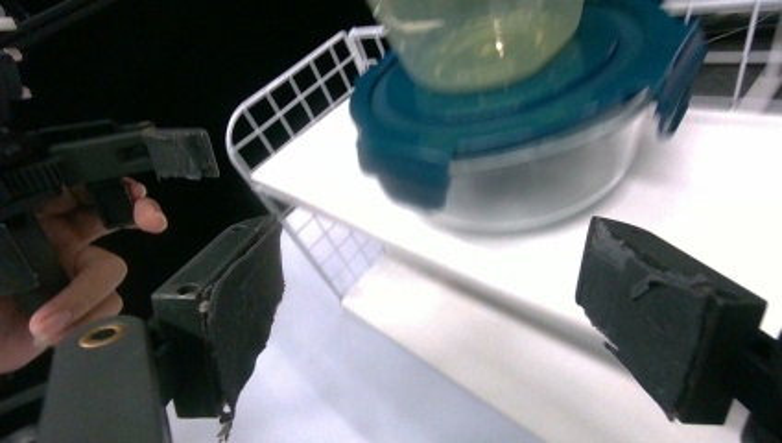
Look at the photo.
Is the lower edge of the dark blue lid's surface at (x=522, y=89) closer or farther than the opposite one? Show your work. Normal (right, down, forward): x=-0.32, y=-0.69, z=-0.64
Result: Closer.
